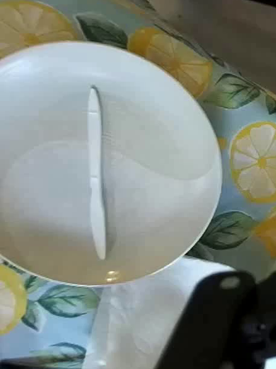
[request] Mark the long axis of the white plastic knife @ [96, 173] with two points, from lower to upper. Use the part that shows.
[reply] [98, 259] and [93, 86]
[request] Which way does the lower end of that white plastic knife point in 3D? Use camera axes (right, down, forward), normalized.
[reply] (0.02, 0.98, 0.20)
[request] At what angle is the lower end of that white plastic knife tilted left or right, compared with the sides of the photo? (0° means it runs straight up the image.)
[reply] right by 2 degrees
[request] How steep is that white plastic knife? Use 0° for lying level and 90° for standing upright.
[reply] 1 degree
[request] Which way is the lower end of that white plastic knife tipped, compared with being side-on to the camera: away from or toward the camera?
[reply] away from the camera
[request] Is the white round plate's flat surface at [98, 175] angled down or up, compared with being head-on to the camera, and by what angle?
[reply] down by 9 degrees
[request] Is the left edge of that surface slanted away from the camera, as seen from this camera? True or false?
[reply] true
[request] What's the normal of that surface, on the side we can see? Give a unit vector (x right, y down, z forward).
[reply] (-0.36, 0.15, -0.92)
